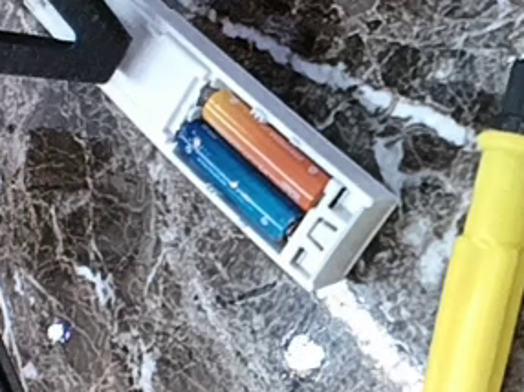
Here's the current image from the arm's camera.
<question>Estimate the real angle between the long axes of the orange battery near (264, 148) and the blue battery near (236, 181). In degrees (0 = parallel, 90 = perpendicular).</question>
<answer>1 degree</answer>
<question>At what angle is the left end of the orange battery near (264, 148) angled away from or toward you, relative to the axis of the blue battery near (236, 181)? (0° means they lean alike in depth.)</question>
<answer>0 degrees</answer>
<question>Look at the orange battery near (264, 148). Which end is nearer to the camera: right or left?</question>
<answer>the right end</answer>
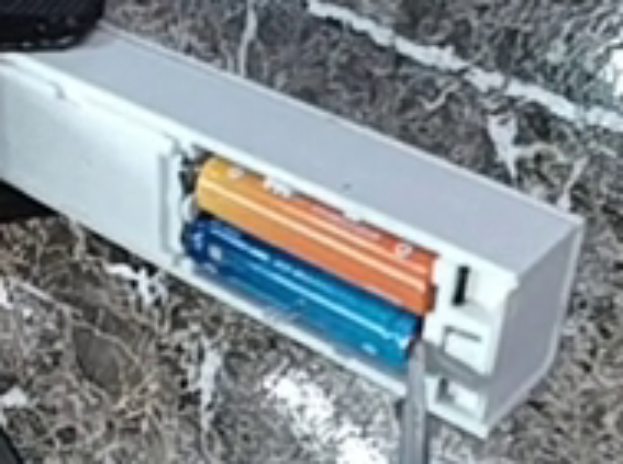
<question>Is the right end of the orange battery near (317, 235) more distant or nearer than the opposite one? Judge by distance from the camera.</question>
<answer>nearer</answer>
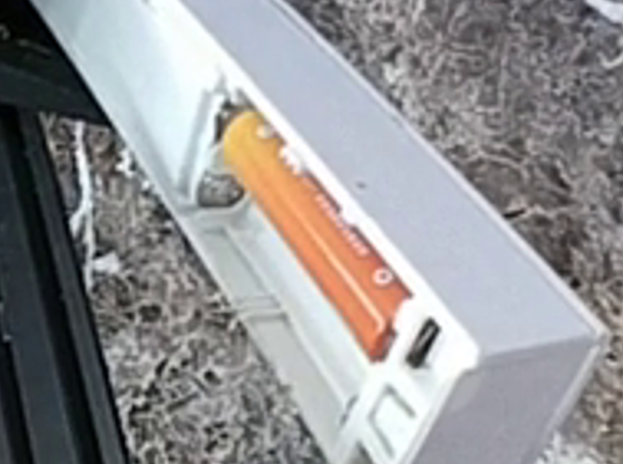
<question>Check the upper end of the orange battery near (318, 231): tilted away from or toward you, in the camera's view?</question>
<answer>away from me</answer>
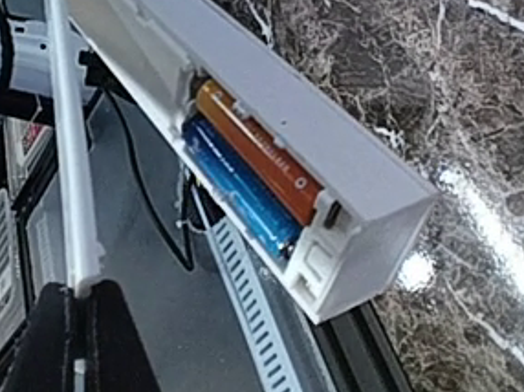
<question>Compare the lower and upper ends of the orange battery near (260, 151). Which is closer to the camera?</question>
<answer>the lower end</answer>
